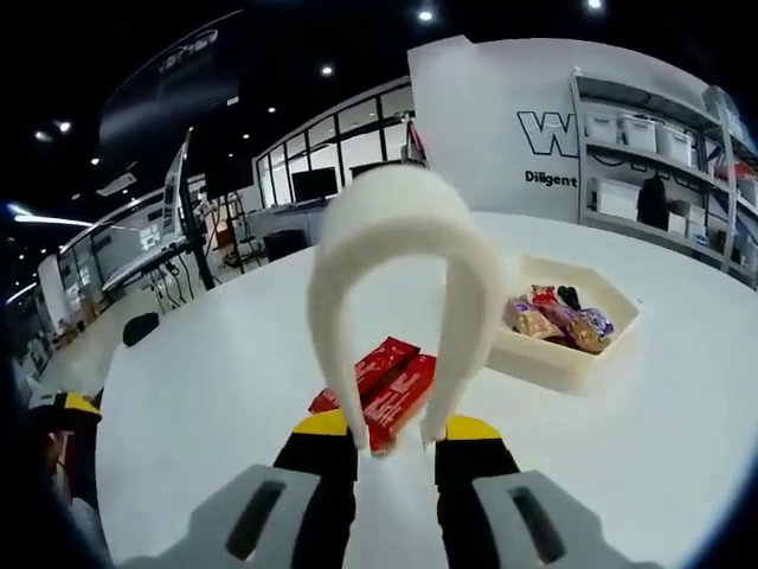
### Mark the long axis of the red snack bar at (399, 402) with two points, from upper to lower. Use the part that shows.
(431, 354) and (366, 448)

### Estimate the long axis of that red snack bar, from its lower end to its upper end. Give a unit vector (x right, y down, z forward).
(0.55, -0.44, 0.71)

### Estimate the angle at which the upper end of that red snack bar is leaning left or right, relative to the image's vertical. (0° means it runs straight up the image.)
35° right

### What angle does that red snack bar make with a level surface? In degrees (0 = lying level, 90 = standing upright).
2°

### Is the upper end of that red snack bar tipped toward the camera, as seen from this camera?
no

